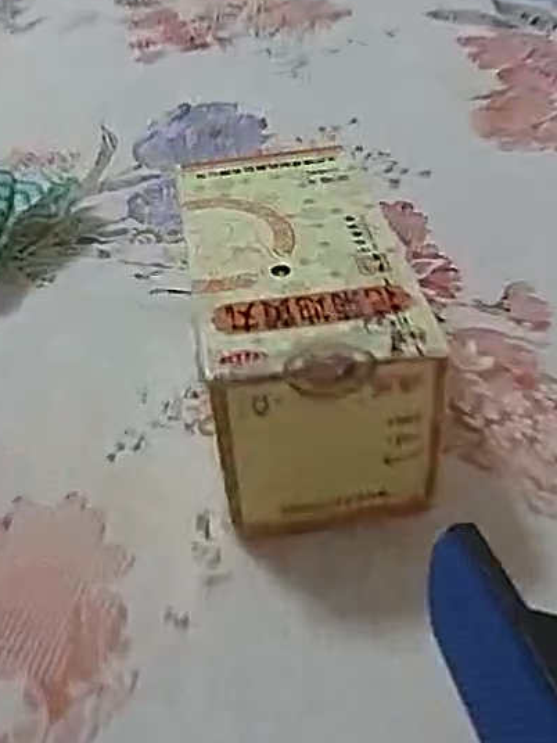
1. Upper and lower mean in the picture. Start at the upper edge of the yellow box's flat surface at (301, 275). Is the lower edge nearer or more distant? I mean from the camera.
Nearer.
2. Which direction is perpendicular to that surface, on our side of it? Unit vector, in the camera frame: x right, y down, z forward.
(-0.04, -0.75, -0.66)
